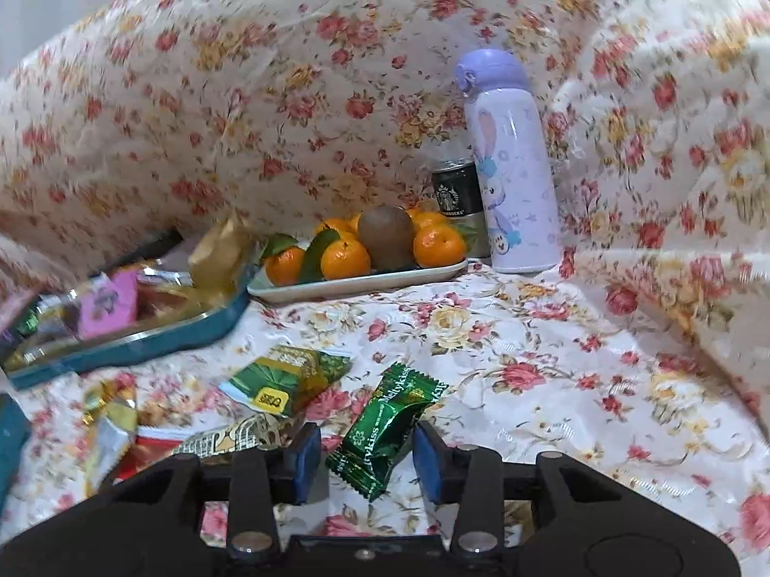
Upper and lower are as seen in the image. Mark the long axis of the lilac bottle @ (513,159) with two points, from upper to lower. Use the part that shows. (486,48) and (529,273)
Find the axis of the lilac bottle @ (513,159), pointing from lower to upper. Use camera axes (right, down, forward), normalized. [-0.16, -0.98, -0.14]
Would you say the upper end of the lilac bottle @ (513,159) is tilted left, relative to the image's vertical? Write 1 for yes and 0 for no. 1
